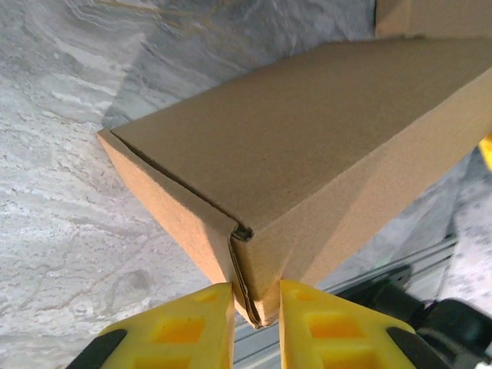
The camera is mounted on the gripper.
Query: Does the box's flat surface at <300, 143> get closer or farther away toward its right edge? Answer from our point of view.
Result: closer
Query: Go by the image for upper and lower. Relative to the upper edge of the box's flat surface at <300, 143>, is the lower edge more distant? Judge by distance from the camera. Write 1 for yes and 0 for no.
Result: 0
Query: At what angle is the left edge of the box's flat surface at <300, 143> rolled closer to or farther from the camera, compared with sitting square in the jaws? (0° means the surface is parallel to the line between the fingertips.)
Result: 11° farther
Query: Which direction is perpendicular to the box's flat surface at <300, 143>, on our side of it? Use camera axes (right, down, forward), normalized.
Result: [-0.20, -0.82, -0.53]
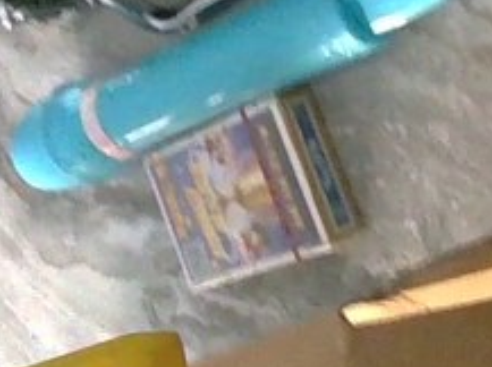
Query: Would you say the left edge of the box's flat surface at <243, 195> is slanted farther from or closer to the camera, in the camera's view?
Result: farther
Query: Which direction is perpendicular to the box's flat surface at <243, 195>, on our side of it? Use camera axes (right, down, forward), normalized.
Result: [-0.71, 0.27, -0.65]
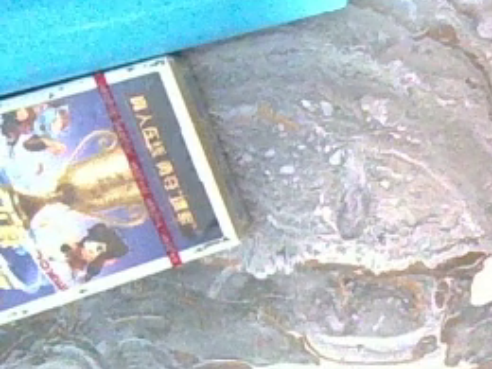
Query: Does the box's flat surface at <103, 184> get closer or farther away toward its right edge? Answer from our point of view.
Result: closer
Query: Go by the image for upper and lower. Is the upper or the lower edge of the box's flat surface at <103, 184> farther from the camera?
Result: lower
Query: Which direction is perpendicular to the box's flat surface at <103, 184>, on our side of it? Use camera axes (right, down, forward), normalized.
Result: [-0.14, 0.14, -0.98]
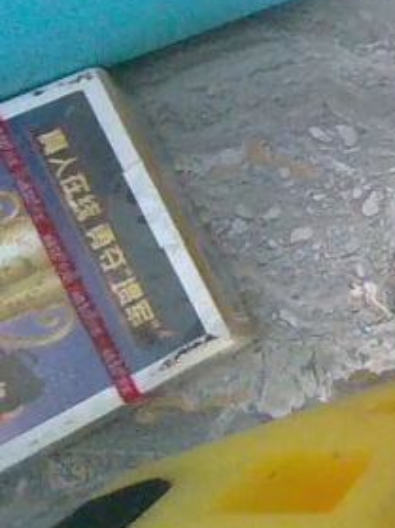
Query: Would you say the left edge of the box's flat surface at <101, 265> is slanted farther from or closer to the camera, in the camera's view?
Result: farther
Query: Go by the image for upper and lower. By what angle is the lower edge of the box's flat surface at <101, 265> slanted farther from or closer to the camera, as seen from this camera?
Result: 7° closer
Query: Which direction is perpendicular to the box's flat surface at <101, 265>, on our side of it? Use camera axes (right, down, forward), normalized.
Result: [-0.24, -0.10, -0.97]
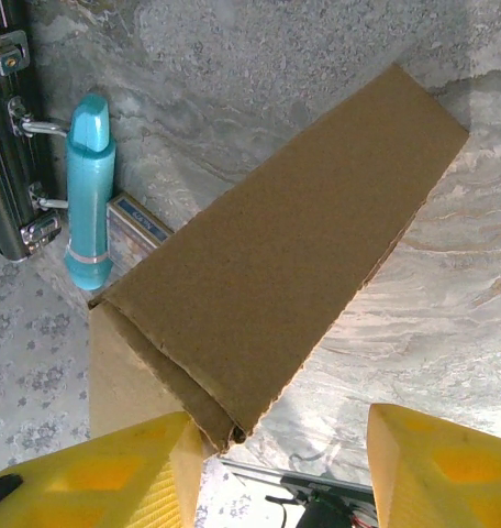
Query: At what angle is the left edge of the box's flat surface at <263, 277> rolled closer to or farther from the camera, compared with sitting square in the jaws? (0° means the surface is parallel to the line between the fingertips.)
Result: 16° closer
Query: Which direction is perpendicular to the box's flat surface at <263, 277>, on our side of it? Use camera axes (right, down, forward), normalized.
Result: [0.20, -0.43, -0.88]
